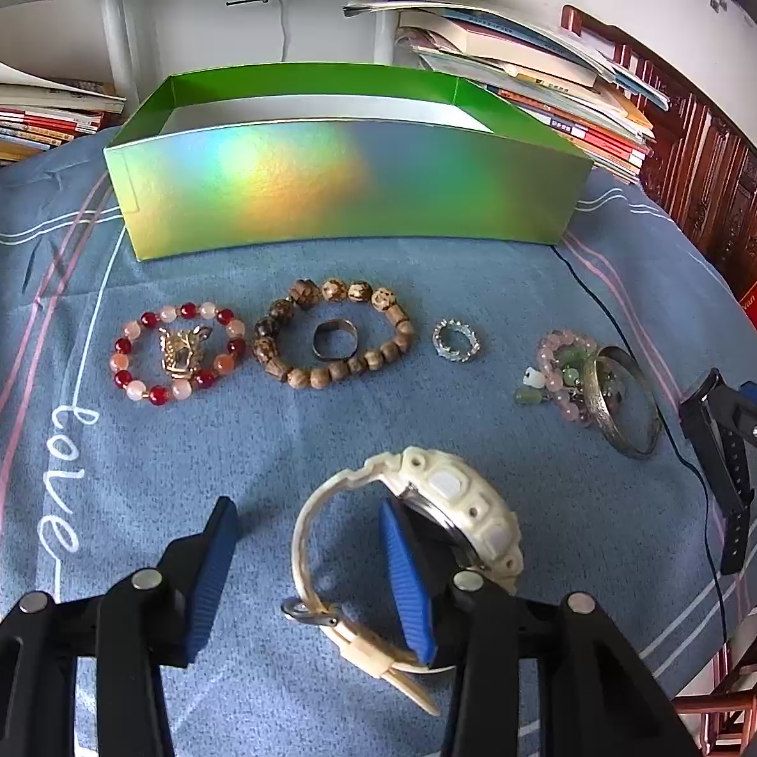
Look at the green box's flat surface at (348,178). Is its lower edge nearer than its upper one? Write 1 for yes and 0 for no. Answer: 0
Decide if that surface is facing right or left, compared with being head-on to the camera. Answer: right
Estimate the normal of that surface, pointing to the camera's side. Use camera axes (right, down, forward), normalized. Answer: [0.23, 0.82, -0.52]
